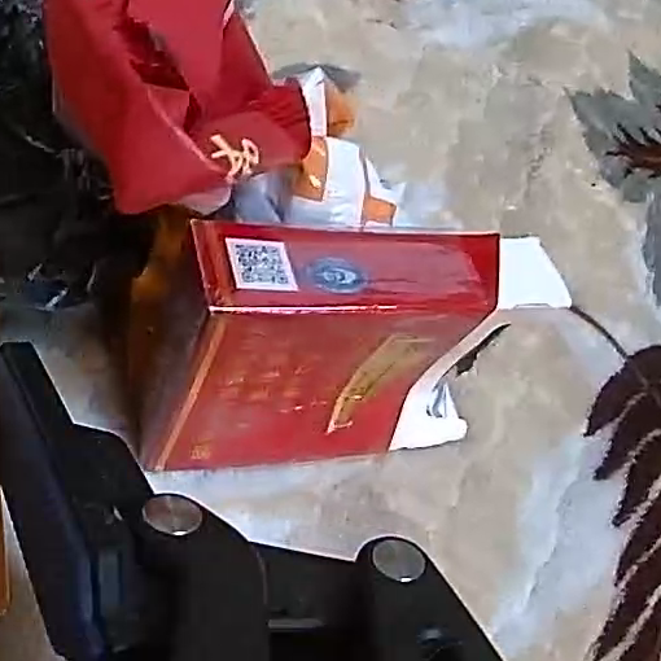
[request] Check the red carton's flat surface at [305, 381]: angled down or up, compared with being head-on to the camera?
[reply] Down.
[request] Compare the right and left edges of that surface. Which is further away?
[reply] The right edge.
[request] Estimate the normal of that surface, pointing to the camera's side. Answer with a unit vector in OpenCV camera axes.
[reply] x=0.32, y=0.78, z=-0.54
